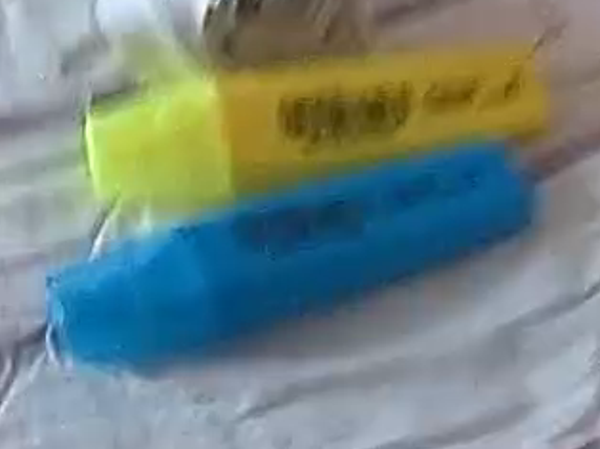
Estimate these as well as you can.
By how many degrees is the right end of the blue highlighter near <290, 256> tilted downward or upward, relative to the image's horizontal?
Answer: up by 18°
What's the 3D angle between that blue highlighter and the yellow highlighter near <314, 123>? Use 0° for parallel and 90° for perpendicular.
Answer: 10°
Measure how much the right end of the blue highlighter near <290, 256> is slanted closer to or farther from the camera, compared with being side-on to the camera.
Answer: farther by 13°
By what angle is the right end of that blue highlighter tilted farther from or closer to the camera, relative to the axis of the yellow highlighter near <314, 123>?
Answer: farther by 8°
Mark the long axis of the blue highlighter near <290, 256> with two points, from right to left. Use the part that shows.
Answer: <526, 171> and <51, 328>
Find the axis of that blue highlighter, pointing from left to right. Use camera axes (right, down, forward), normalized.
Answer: x=0.92, y=-0.32, z=0.23
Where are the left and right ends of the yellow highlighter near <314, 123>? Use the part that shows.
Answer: <87, 165> and <541, 72>
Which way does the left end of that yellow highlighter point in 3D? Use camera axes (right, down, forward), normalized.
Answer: x=-0.97, y=0.22, z=-0.09
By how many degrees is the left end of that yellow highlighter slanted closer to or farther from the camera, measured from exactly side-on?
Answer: closer by 7°
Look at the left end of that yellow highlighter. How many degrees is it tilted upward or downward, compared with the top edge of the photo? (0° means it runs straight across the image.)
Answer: down by 12°
